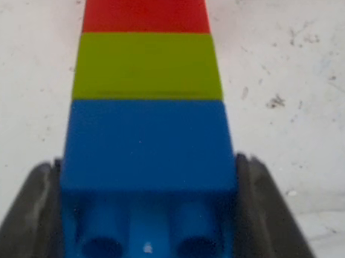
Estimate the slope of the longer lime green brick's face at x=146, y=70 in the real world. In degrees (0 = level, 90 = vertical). 89 degrees.
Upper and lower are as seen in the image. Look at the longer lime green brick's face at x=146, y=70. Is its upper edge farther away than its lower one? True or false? True.
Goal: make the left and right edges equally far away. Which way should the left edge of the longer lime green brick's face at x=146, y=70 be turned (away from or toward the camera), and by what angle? 0 degrees.
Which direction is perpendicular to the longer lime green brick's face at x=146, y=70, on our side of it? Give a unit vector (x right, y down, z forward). x=0.03, y=-0.68, z=-0.73
